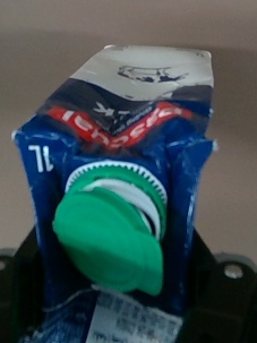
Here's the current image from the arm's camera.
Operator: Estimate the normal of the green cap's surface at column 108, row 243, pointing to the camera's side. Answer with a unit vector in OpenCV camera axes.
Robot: [-0.29, 0.43, -0.86]
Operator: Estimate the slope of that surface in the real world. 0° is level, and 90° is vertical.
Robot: 12°
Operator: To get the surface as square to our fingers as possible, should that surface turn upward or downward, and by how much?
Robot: turn it 7° up
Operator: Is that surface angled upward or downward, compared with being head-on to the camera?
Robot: down
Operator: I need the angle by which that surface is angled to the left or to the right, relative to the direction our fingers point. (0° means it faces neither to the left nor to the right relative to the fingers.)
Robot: 15° left
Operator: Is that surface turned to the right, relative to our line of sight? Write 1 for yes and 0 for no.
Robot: 0
